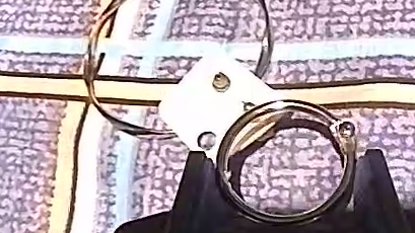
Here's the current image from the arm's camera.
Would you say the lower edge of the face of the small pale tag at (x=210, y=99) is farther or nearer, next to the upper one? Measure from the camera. Nearer.
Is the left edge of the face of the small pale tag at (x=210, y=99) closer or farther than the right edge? Farther.
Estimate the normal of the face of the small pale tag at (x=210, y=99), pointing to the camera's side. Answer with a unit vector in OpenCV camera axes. [-0.26, -0.26, -0.93]
